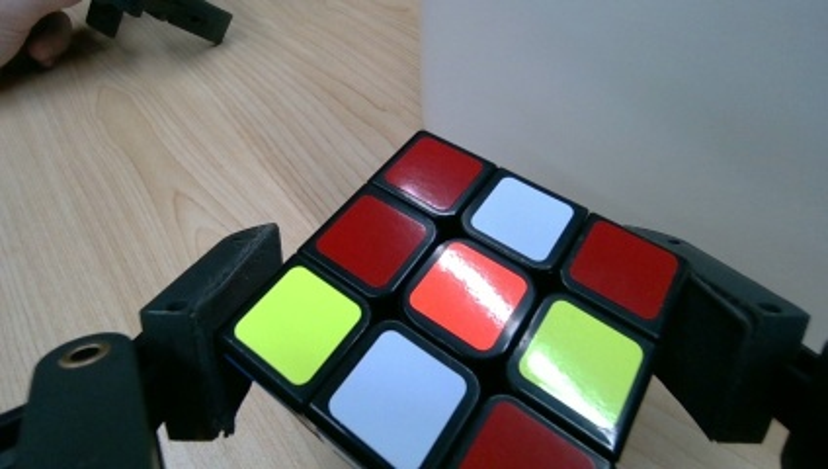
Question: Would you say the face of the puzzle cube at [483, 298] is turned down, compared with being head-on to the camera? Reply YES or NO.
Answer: NO

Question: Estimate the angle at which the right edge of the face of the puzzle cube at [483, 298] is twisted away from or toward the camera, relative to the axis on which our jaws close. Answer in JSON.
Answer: {"direction": "none", "degrees": 0}

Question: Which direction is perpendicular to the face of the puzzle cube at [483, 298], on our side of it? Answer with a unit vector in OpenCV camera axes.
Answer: (0.00, -0.55, -0.84)

